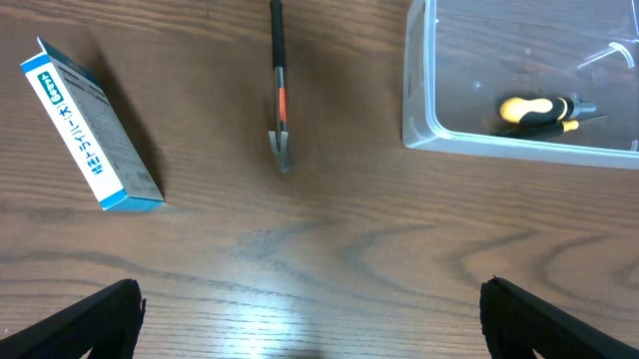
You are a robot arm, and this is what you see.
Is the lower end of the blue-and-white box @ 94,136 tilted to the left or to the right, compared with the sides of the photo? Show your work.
Ends: lower 143,214; upper 32,39
Result: to the right
